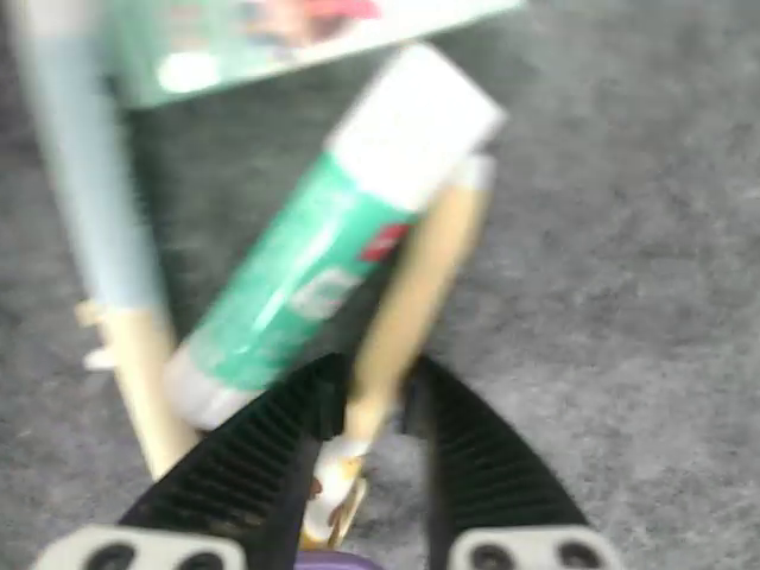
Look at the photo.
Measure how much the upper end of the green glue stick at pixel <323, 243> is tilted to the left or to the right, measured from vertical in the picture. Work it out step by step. Ends: upper <456, 67>; lower <188, 421>
Result: 37° right
